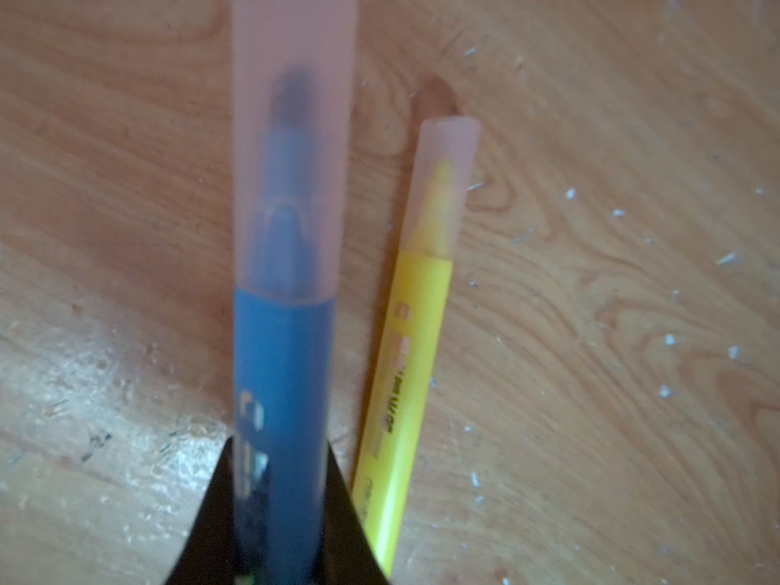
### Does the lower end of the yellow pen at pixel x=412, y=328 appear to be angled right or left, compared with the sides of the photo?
Left

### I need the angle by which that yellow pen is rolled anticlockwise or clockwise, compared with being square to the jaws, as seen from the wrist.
11° clockwise

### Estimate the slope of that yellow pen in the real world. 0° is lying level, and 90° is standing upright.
3°

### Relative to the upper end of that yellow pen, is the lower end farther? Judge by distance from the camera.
Yes

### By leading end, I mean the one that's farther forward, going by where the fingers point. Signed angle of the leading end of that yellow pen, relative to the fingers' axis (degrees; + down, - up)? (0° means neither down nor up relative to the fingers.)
-67

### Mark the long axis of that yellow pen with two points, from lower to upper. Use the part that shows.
x=365, y=565 and x=453, y=116

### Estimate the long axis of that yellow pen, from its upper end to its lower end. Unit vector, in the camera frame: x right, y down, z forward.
x=-0.21, y=0.97, z=0.11

